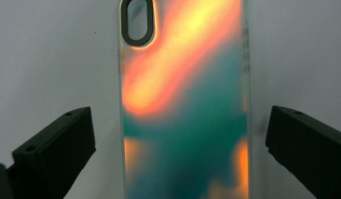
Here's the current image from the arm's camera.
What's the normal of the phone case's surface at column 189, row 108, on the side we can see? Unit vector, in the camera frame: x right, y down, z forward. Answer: (-0.12, 0.02, -0.99)
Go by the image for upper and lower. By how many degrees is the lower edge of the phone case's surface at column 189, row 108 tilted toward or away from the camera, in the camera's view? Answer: 4° away
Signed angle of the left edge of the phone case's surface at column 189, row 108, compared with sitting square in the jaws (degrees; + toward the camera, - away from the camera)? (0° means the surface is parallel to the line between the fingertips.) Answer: -8
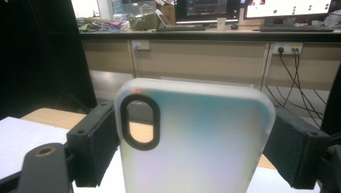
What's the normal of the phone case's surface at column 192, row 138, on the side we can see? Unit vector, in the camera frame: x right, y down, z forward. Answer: (-0.10, 0.41, -0.91)
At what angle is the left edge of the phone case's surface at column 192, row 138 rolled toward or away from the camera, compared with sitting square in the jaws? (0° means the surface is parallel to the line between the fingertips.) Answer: 6° away
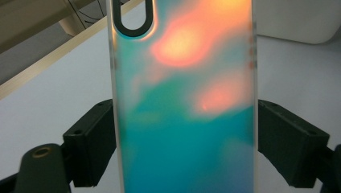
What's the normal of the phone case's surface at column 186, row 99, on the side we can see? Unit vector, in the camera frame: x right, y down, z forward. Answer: (0.01, 0.08, -1.00)
